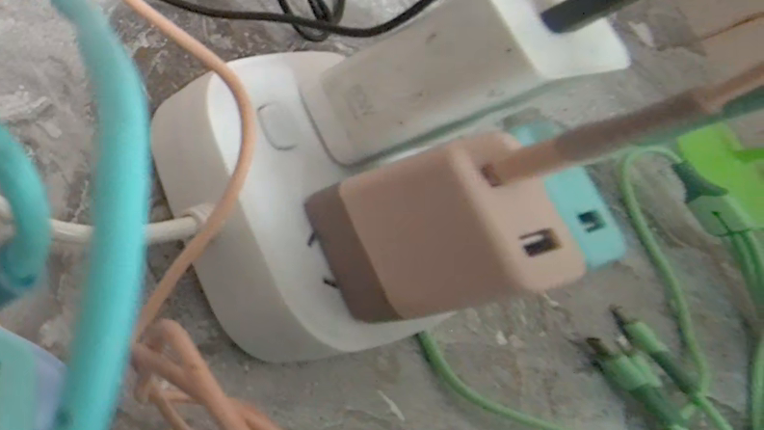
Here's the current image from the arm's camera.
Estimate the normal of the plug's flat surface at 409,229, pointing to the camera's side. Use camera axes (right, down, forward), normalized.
[-0.35, 0.26, -0.90]

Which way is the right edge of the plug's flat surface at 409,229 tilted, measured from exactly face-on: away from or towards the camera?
towards

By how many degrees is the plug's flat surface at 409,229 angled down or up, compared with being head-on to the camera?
down by 17 degrees

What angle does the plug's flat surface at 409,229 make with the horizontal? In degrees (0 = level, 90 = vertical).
85 degrees

